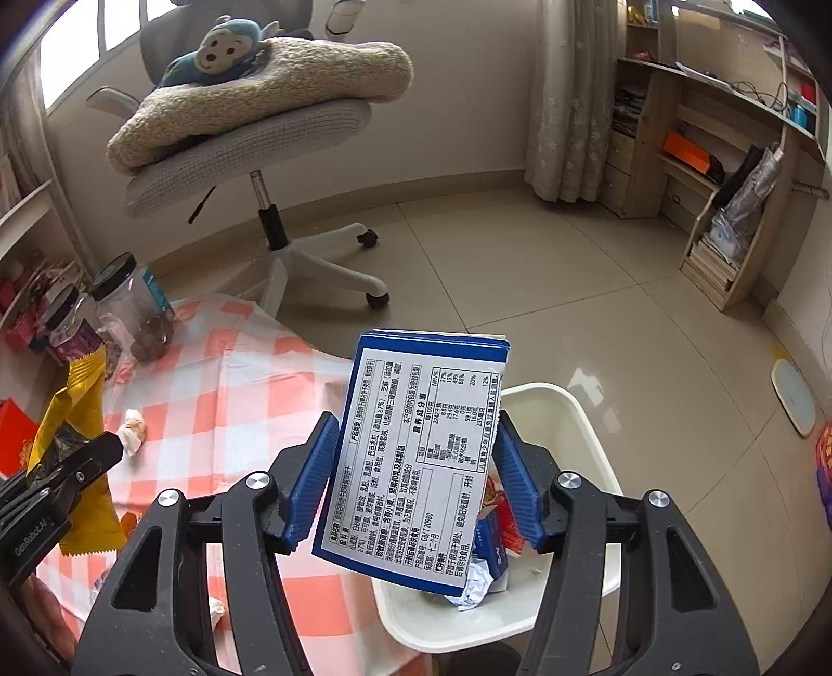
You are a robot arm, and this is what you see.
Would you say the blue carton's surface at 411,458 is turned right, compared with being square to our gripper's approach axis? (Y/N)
N
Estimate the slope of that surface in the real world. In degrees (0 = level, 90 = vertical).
21°
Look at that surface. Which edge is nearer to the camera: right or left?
Right
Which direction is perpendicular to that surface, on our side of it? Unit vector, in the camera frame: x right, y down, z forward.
(-0.25, -0.38, -0.89)
